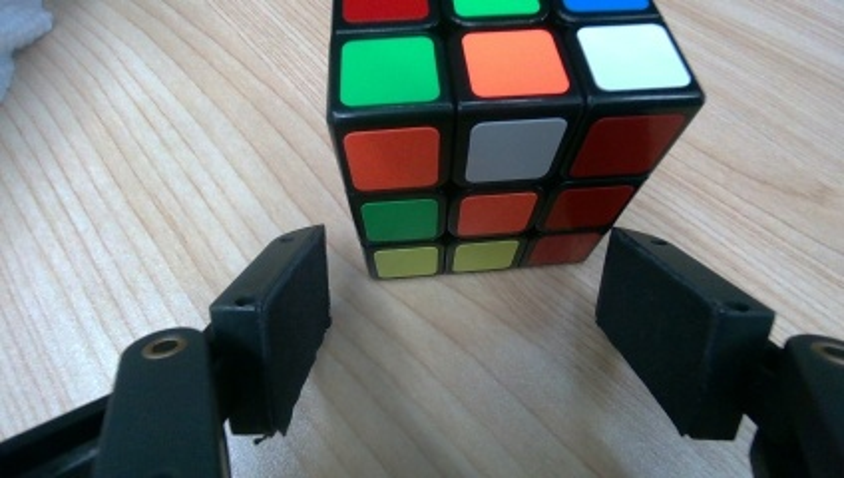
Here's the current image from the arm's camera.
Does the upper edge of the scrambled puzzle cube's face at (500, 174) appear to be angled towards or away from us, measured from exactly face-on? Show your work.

Normal (right, down, forward): (0.08, 0.87, -0.49)
Result: towards

